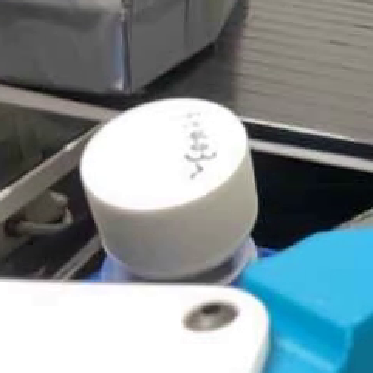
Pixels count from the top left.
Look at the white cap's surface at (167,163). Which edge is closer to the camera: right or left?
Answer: right
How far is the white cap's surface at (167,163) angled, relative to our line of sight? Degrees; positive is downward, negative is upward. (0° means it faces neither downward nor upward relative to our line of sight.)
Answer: -42
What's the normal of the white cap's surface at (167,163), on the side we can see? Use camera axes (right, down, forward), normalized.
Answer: [-0.19, -0.64, -0.75]
